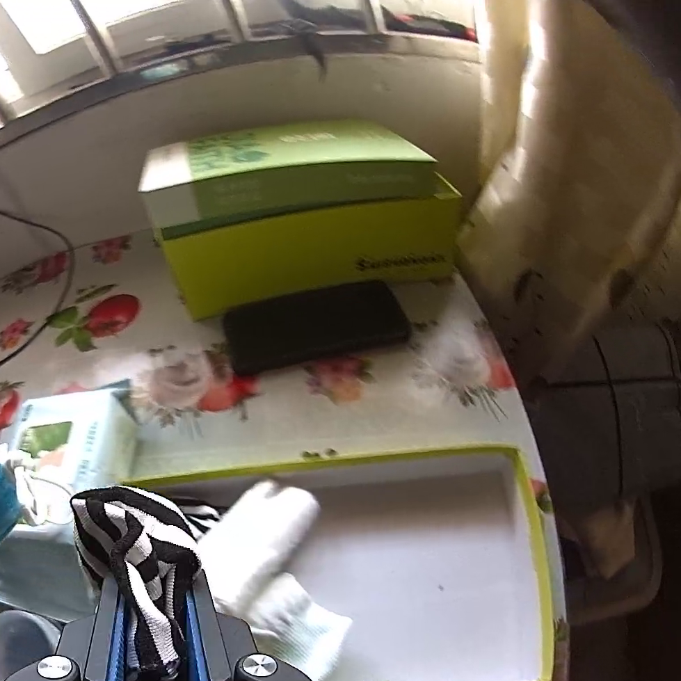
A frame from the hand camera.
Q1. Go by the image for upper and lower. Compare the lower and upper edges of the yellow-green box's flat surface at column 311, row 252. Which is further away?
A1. Lower

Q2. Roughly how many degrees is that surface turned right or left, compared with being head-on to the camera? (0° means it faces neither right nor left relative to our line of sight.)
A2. 16 degrees right

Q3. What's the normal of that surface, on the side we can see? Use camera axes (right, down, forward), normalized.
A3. (0.24, 0.71, -0.66)

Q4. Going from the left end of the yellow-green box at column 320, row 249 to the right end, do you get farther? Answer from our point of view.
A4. Yes

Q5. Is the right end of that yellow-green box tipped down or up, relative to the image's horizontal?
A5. Up

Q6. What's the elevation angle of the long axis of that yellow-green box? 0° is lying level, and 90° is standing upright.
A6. 0 degrees

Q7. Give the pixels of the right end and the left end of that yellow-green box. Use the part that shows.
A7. column 469, row 233 and column 172, row 283

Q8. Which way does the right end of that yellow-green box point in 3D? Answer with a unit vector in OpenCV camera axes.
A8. (0.97, -0.19, 0.15)

